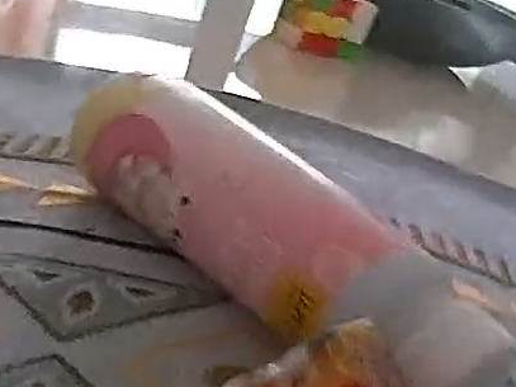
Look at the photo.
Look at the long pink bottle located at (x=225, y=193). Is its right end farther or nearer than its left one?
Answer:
nearer
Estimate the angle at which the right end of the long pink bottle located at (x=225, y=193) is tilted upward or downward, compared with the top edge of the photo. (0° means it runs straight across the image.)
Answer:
down by 37°
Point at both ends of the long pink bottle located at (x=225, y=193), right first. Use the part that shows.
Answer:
(x=356, y=301) and (x=88, y=95)
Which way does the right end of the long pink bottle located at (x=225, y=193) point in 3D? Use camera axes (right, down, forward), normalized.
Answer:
(0.63, 0.52, -0.58)
